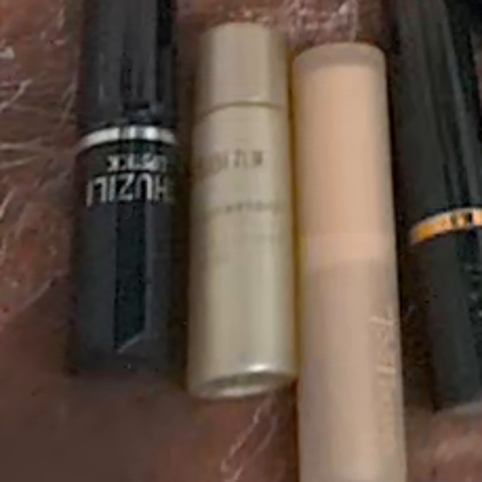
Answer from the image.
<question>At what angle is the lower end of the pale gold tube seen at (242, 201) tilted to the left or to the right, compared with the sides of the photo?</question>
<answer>Left by 1 degree.</answer>
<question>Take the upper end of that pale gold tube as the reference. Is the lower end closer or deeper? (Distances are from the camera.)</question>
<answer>Closer.</answer>
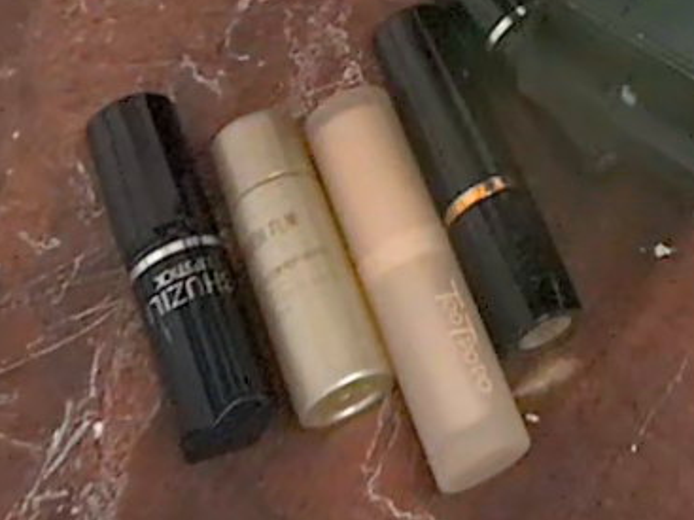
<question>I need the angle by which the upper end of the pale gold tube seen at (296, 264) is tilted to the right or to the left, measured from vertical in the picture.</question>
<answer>Left by 20 degrees.</answer>
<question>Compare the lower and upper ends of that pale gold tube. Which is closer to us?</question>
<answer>Lower.</answer>
